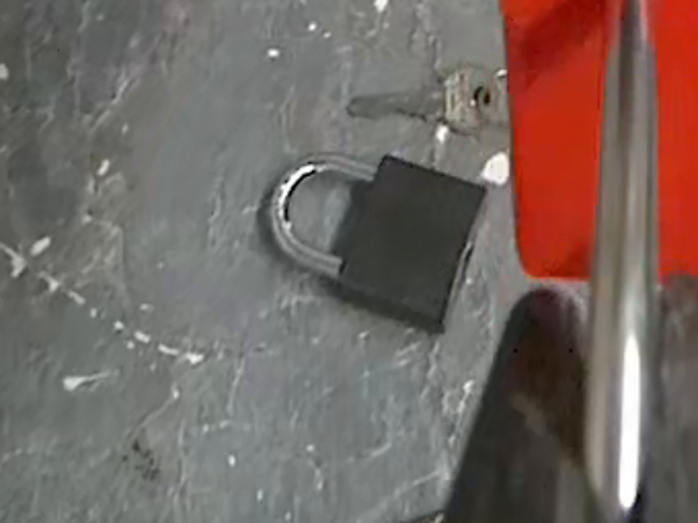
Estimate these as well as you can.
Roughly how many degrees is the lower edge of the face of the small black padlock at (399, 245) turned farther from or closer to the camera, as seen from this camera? Closer by 20°.
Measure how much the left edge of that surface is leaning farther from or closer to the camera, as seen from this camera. Farther by 6°.
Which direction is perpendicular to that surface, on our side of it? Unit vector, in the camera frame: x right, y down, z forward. (-0.12, -0.34, -0.93)
